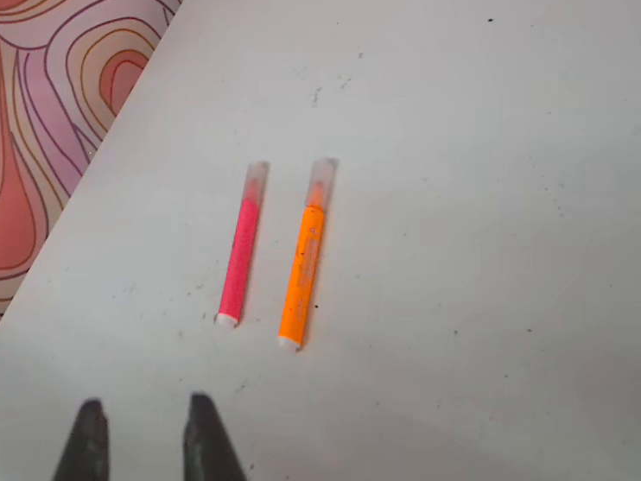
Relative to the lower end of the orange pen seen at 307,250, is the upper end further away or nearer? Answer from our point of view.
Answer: Further away
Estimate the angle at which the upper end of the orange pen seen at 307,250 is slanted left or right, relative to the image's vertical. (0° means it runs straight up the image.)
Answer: Right by 11°
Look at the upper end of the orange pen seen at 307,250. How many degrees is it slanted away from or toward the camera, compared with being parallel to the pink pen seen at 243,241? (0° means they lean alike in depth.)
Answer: Toward the camera by 1°
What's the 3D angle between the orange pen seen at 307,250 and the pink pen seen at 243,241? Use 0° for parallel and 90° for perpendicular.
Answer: 4°
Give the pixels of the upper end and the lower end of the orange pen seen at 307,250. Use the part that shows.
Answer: 325,157 and 288,348
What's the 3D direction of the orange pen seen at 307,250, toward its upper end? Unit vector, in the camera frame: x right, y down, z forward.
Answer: (0.19, -0.86, 0.47)
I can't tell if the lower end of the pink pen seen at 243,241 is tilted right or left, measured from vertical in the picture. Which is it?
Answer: Left
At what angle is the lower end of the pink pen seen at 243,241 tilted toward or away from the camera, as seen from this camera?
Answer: Toward the camera by 28°
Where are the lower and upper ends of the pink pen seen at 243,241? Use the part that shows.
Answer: 228,326 and 258,161
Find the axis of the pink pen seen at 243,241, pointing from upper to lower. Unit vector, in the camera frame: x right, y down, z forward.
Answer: (-0.12, 0.87, -0.48)
